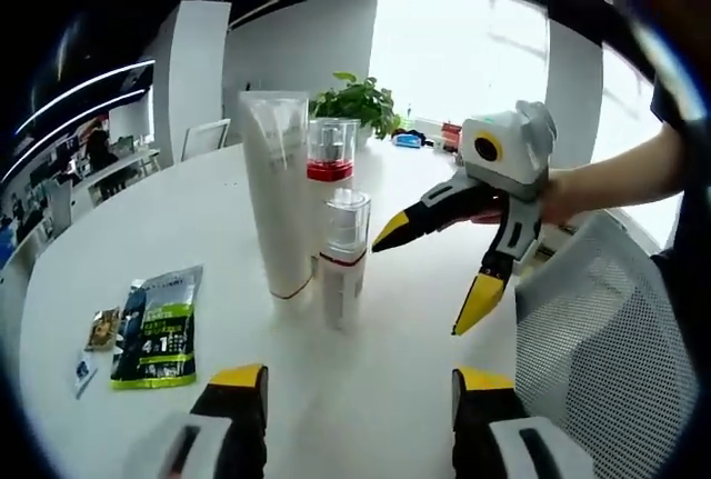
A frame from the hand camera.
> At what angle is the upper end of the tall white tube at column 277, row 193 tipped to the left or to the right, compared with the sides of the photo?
6° to the left.
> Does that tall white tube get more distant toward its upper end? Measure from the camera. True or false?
False.
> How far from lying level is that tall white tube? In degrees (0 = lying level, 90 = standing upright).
88°.
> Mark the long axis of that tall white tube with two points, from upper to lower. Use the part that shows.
column 272, row 89 and column 293, row 298
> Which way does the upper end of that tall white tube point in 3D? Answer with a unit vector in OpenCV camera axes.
(0.04, -0.85, -0.53)
